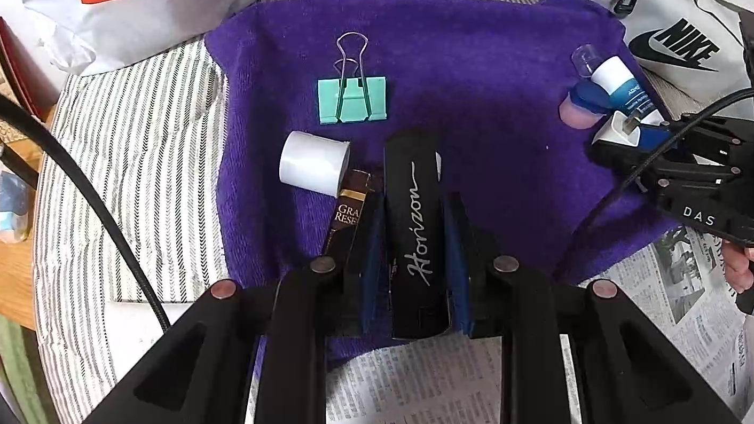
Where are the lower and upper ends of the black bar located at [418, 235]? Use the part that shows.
[424, 339] and [411, 130]
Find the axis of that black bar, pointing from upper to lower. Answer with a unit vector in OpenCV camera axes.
[0.01, 0.96, -0.28]
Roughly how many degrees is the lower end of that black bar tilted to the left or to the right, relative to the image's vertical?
4° right
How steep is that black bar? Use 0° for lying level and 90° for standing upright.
0°
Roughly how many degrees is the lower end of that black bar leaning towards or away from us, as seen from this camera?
13° towards
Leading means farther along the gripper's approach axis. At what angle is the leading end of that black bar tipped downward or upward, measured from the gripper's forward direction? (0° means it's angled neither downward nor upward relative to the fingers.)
43° up
